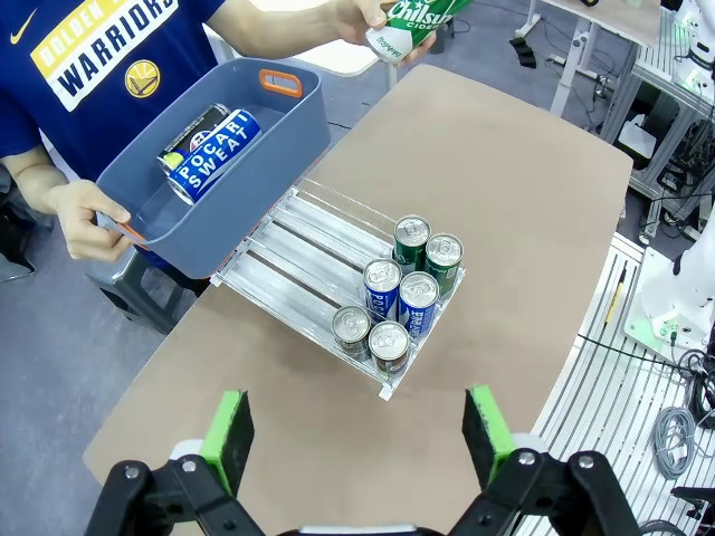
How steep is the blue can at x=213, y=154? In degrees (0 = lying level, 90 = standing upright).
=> 3°
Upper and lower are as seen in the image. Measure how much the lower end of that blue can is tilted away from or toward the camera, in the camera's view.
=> 15° toward the camera
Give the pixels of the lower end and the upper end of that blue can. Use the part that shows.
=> x=177, y=194 and x=252, y=115
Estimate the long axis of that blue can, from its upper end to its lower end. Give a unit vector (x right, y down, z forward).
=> [-0.57, 0.77, -0.27]
